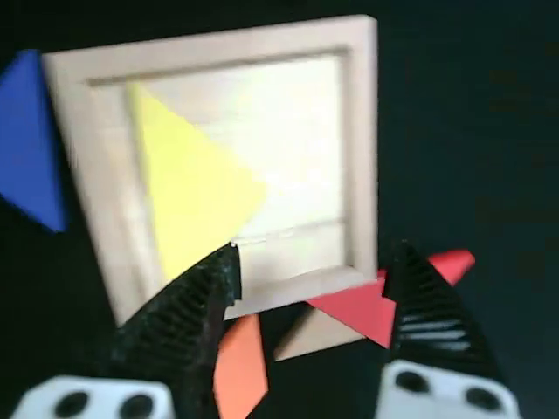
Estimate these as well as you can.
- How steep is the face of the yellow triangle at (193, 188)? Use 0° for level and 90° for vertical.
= 1 degree
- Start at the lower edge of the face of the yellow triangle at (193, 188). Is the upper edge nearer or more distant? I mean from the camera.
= nearer
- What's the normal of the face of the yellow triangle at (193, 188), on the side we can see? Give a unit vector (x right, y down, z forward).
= [0.29, 0.30, -0.91]
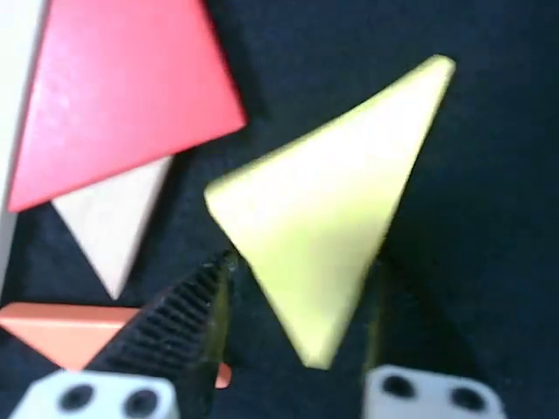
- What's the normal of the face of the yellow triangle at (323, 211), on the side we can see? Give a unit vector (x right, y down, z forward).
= [-0.01, 0.42, -0.91]
